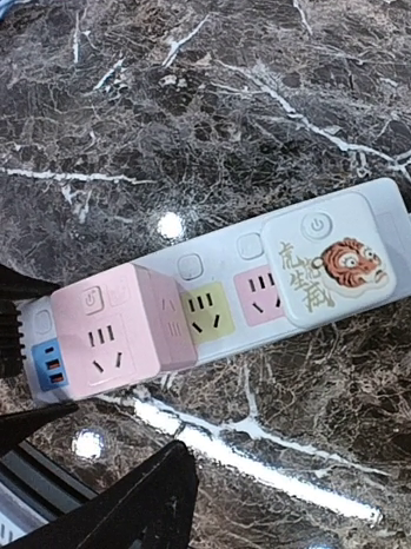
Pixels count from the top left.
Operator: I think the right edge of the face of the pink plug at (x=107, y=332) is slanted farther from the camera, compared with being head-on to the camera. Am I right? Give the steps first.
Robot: Normal (right, down, forward): x=-0.31, y=-0.17, z=-0.94
Result: No
